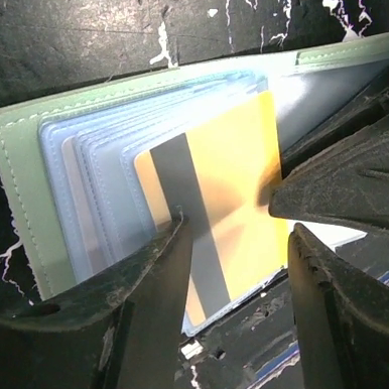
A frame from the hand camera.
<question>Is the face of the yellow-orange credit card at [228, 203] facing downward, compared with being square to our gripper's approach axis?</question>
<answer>no</answer>
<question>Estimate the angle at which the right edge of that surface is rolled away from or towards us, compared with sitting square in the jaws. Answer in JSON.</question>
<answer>{"direction": "away", "degrees": 36}</answer>
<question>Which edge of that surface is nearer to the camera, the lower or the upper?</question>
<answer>upper</answer>
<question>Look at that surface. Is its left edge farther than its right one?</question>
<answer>no</answer>
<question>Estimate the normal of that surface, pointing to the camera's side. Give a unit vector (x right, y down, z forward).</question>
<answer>(0.50, 0.40, -0.77)</answer>
